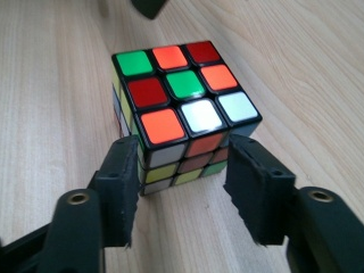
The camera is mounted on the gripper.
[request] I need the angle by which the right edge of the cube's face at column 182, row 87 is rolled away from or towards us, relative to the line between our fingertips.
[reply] 8 degrees away from us
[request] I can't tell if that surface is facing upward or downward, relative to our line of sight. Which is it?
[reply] upward
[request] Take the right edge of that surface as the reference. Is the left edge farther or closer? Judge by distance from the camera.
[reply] closer
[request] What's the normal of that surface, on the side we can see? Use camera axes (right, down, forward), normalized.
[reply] (0.22, -0.46, -0.86)
